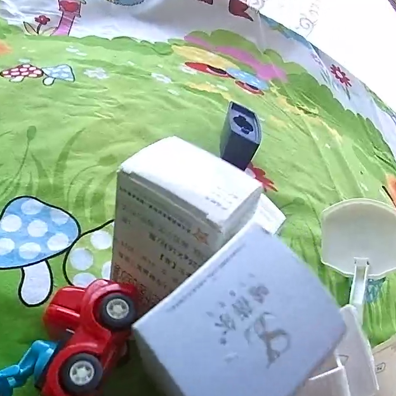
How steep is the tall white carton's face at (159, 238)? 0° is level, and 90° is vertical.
87°.

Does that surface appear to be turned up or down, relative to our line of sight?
Down.

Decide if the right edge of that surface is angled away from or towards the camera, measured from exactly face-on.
Towards.

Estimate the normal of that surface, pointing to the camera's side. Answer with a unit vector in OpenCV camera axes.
x=-0.50, y=0.38, z=-0.78

